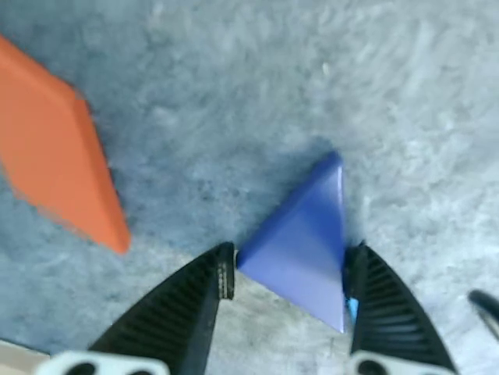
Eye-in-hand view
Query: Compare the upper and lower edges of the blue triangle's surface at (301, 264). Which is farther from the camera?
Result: Lower.
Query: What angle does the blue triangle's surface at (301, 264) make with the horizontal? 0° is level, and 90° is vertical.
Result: 3 degrees.
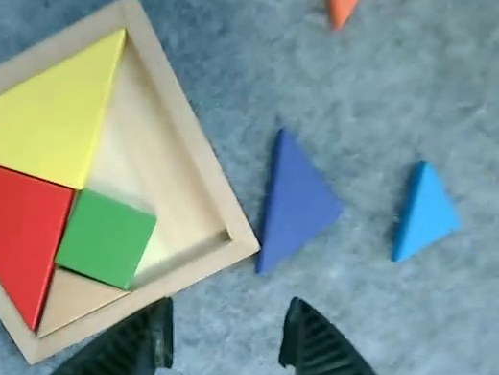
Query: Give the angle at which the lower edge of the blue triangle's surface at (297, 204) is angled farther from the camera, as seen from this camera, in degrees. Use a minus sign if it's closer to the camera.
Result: 6
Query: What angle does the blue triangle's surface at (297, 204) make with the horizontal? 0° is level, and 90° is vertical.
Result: 2 degrees.
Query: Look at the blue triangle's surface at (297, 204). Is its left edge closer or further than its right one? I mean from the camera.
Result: Closer.
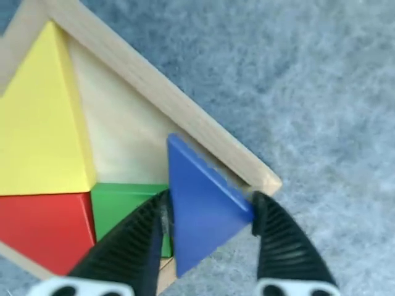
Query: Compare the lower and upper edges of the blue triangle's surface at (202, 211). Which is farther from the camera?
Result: Lower.
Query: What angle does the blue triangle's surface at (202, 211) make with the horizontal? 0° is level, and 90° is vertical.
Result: 8 degrees.
